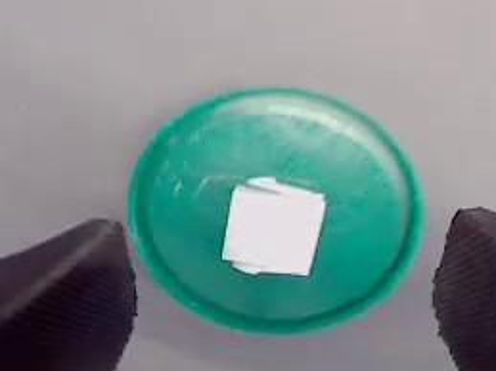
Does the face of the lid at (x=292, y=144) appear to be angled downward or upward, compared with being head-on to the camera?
down

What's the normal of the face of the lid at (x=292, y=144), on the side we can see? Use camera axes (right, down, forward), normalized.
(-0.14, 0.26, -0.96)

